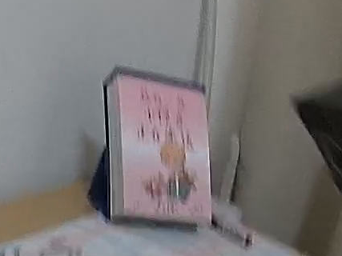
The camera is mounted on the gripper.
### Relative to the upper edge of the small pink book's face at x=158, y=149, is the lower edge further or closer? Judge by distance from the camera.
closer

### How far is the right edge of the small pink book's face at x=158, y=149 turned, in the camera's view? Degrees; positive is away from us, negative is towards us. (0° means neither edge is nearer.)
26

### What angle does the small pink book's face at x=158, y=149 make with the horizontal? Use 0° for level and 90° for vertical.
63°

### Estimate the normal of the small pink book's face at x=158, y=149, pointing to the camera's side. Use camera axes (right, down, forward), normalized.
x=0.45, y=-0.25, z=-0.85

